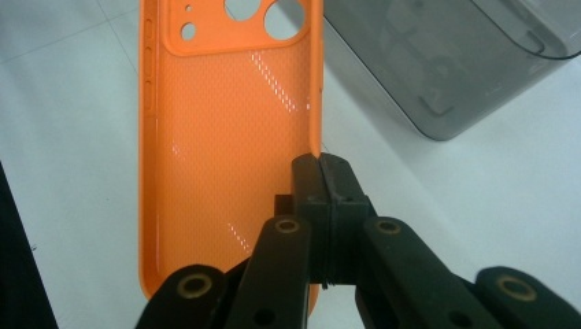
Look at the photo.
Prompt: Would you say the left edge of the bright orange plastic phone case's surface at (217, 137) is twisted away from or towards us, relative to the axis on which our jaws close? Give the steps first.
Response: Normal (right, down, forward): [-0.22, 0.04, -0.97]
Line between the fingertips: [1.00, 0.01, 0.01]
Result: Away from us.

